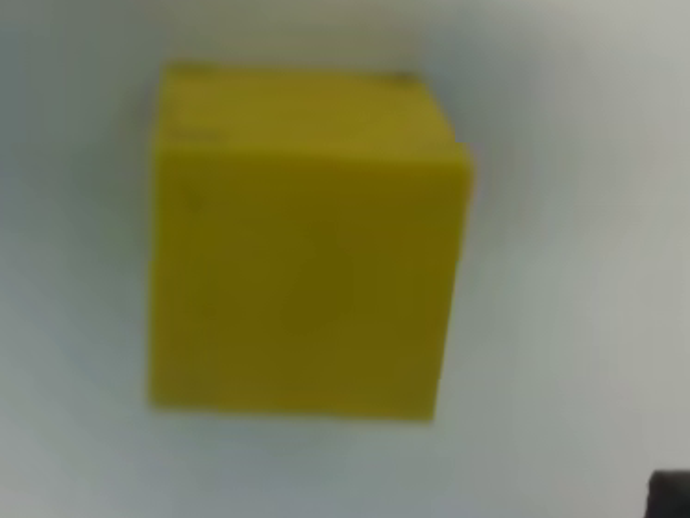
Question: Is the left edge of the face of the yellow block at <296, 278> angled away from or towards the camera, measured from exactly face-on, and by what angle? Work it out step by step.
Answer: Normal (right, down, forward): x=0.09, y=0.47, z=-0.88
Result: Towards the camera by 4 degrees.

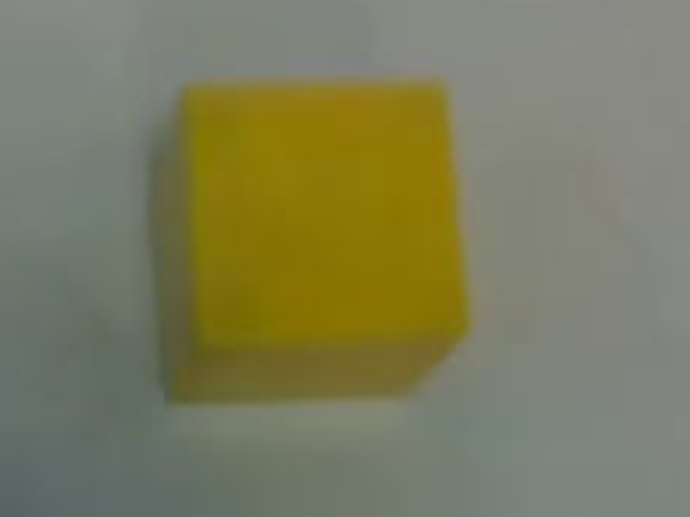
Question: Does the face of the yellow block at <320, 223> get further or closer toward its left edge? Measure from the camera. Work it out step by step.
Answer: Normal (right, down, forward): x=0.21, y=-0.28, z=-0.94
Result: Closer.

